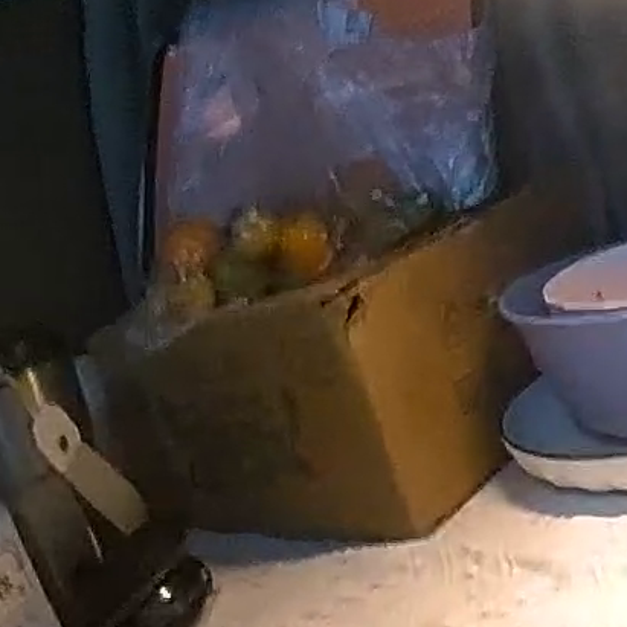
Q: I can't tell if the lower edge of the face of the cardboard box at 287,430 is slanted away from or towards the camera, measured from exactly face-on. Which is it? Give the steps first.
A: Normal (right, down, forward): x=-0.64, y=0.40, z=-0.66
Result: Away.
